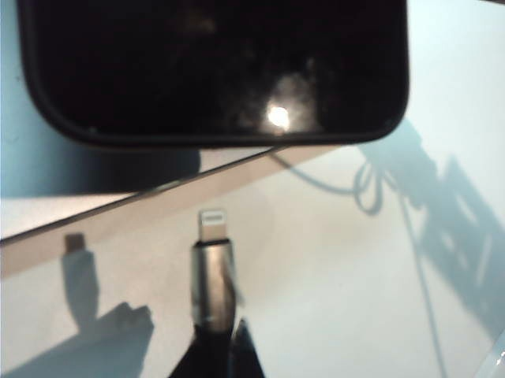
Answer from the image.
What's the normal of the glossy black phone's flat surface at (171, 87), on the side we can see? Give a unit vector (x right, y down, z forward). (0.34, -0.01, -0.94)
